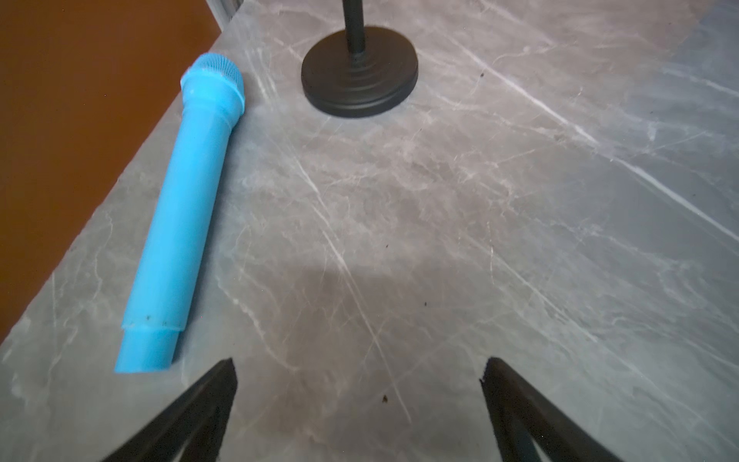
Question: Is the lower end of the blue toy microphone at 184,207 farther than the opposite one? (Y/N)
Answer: N

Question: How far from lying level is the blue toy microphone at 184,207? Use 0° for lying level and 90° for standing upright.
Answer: 5°

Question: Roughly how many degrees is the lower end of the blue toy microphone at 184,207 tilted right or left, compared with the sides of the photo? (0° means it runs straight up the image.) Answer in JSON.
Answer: {"direction": "left", "degrees": 15}

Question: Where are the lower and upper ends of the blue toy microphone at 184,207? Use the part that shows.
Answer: 140,372 and 224,57

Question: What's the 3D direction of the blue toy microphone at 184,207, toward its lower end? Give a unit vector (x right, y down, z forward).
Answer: [0.03, 0.92, -0.38]

